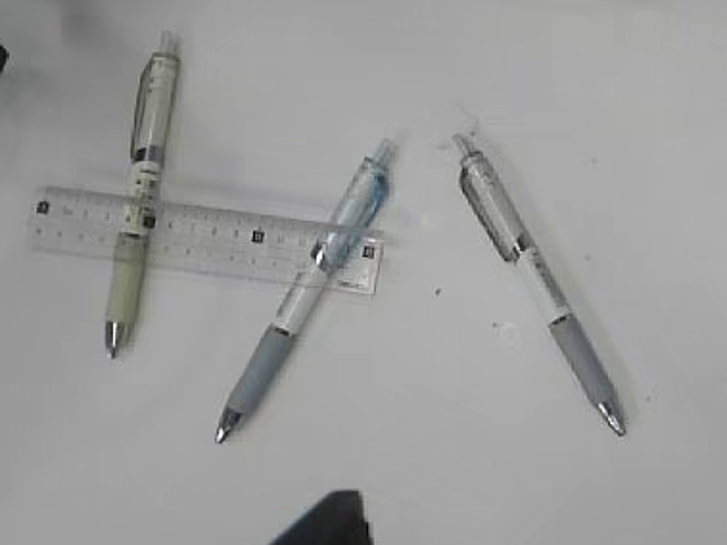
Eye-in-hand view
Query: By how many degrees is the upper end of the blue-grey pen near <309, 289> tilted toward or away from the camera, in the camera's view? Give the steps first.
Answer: Ends: upper <395, 145>; lower <217, 442>
Axis, lower to upper (right, down, forward): [0.50, -0.87, -0.02]
Result: Toward by 4 degrees
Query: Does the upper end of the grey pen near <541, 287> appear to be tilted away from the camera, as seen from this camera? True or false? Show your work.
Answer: Ends: upper <454, 137>; lower <626, 433>
Axis, lower to upper (right, down, forward): [-0.44, -0.84, 0.32]
Result: True
